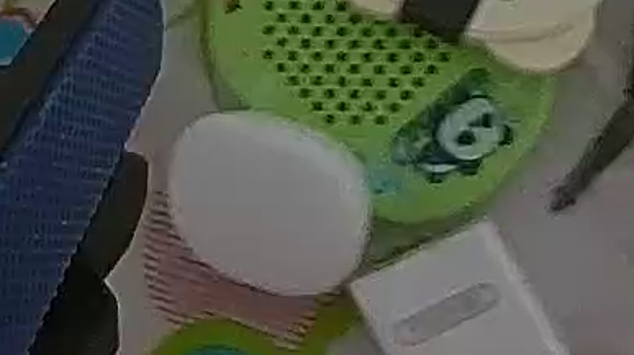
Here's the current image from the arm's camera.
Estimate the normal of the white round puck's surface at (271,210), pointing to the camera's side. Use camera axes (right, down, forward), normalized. (-0.39, 0.21, -0.90)
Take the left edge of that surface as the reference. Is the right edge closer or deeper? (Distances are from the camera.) closer
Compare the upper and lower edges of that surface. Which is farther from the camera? lower
